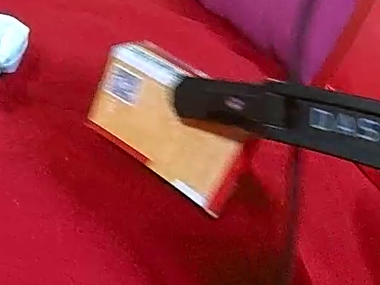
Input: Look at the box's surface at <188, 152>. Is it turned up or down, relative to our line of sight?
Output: Down
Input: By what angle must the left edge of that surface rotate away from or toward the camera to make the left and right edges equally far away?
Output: Turn it 22° toward the camera
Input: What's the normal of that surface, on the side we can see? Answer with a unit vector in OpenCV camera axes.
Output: (-0.35, 0.23, -0.91)
